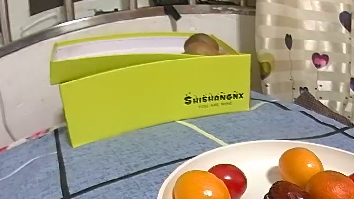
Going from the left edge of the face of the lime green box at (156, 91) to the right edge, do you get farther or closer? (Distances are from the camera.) farther
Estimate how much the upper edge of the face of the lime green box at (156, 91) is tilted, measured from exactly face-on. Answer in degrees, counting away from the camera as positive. -9
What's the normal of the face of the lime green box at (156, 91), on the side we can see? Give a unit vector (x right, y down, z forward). (0.32, 0.18, -0.93)
